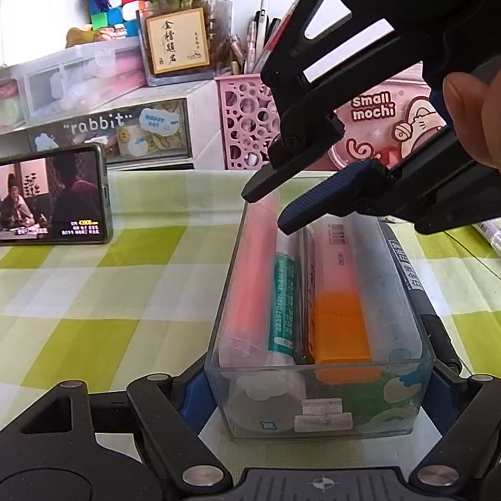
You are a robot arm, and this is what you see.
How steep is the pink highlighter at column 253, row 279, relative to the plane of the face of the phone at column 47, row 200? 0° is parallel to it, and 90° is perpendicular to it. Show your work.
Ends: upper column 266, row 189; lower column 242, row 369
Axis, lower to upper (right, down, forward): x=0.09, y=-0.52, z=0.85
Other normal: x=-0.19, y=0.29, z=-0.94
Result: 75°.

